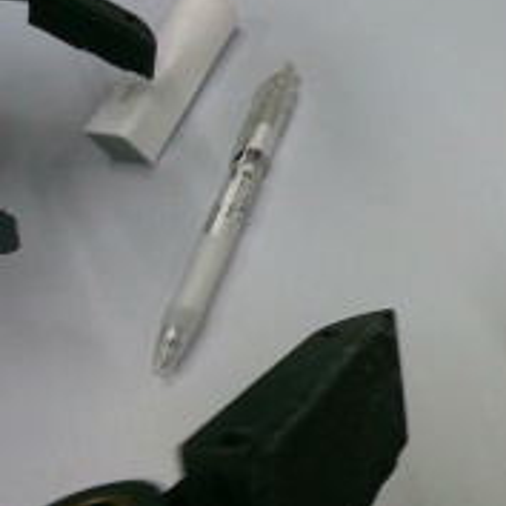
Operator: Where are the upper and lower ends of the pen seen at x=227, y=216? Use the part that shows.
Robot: x=290, y=64 and x=161, y=374
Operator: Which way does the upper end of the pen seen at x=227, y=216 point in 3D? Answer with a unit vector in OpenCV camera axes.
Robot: (0.30, -0.86, 0.42)
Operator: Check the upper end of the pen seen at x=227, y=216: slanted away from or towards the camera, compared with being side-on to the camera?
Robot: Away
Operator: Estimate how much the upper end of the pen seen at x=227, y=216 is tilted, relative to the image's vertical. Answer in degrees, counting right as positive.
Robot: 23
